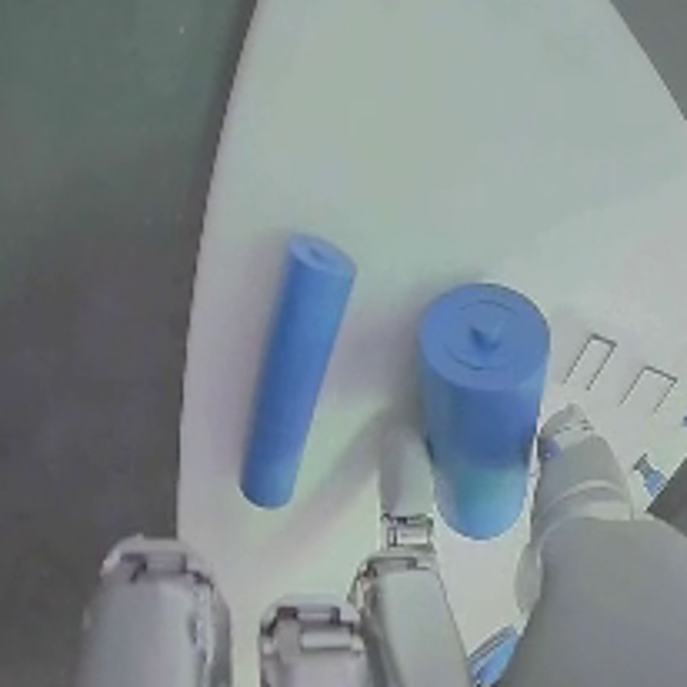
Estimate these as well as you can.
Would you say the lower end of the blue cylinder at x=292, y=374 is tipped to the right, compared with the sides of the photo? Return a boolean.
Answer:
false
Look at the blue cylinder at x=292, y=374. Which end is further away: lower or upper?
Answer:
lower
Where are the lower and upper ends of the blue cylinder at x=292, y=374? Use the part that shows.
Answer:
x=260, y=505 and x=331, y=244
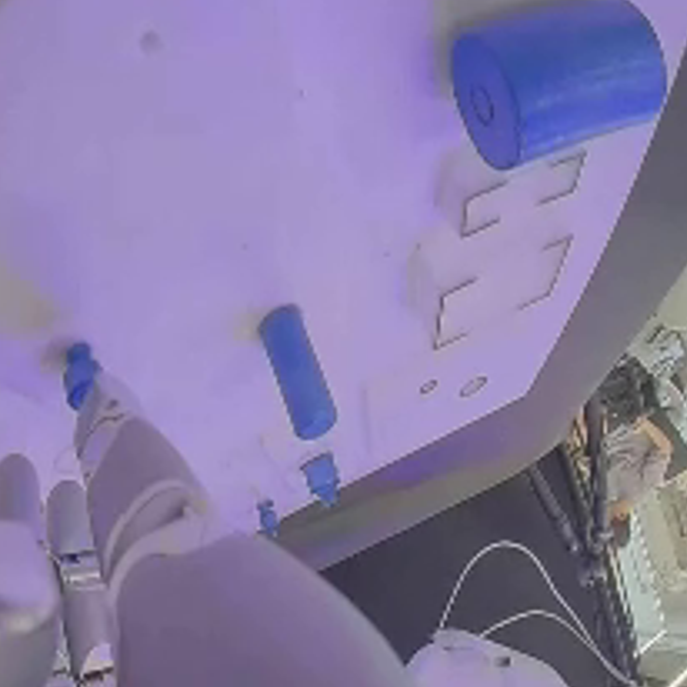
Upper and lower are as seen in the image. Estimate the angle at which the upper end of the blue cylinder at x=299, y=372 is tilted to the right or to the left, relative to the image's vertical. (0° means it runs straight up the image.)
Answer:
left by 22 degrees
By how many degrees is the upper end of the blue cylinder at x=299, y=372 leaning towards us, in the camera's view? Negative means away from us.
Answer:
-29
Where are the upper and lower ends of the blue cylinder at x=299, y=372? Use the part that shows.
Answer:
x=274, y=310 and x=323, y=434
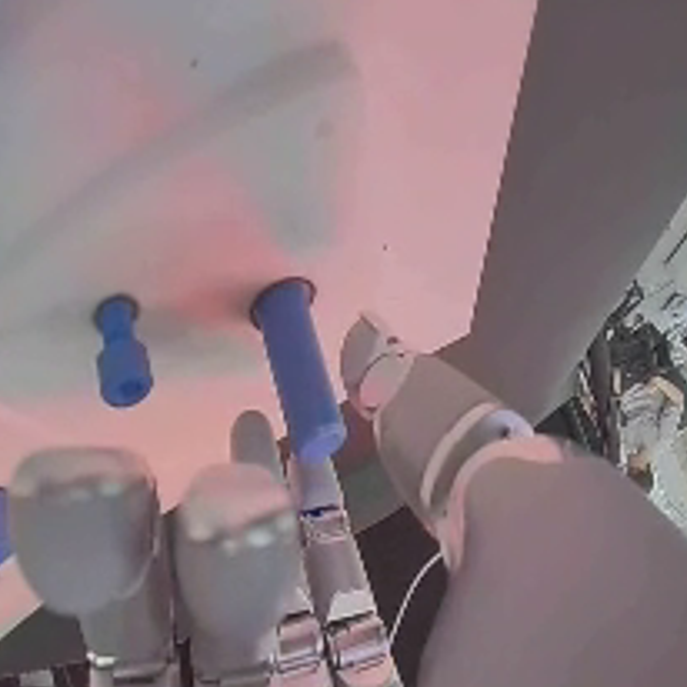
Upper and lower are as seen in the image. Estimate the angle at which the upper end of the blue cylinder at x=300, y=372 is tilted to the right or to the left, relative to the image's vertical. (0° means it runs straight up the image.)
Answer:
left by 16 degrees
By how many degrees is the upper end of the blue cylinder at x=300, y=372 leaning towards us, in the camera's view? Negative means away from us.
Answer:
-23
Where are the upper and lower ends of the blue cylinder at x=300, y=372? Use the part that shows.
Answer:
x=276, y=283 and x=325, y=458
